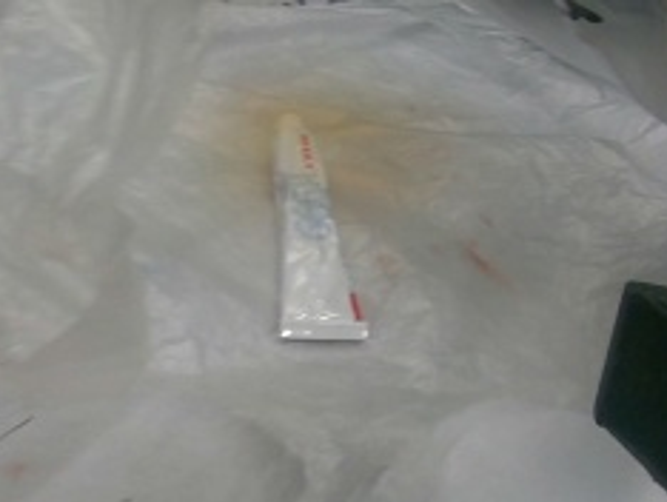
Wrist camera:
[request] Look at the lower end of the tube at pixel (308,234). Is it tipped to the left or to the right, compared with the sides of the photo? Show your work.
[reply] Ends: lower (324,347); upper (291,114)
Result: to the right
